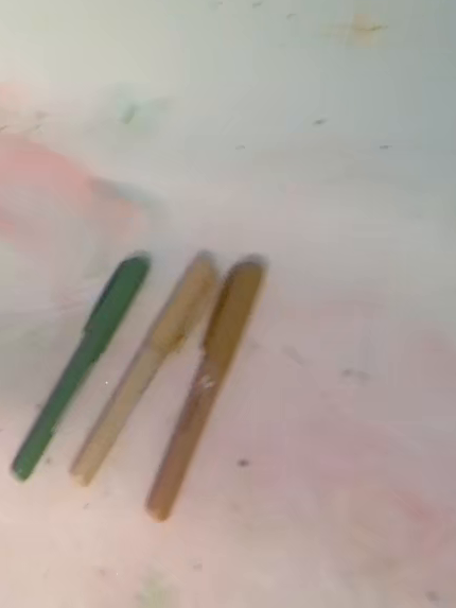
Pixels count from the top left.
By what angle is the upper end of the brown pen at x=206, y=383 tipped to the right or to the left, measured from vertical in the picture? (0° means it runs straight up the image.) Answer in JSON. {"direction": "right", "degrees": 21}
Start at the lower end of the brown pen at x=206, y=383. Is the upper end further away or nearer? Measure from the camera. Further away.
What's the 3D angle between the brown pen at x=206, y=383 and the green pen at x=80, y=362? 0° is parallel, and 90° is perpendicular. 5°.
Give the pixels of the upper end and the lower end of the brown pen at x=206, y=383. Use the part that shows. x=254, y=256 and x=155, y=518
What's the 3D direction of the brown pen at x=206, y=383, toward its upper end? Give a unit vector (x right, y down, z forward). x=0.39, y=-0.87, z=0.30
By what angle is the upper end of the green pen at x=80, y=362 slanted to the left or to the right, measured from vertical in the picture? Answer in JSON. {"direction": "right", "degrees": 29}
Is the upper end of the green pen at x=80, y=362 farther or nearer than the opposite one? Farther.
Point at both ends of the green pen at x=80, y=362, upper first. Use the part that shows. x=141, y=252 and x=17, y=476
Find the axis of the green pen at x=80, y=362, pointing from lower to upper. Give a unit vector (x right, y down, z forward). x=0.46, y=-0.83, z=0.31
